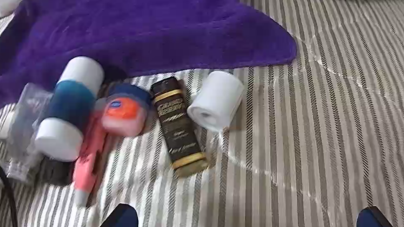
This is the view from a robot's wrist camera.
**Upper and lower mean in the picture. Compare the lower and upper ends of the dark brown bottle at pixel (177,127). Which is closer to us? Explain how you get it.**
Ends: upper (164,79); lower (191,174)
Axis, lower to upper (right, down, forward): (-0.29, -0.78, 0.55)
Result: lower

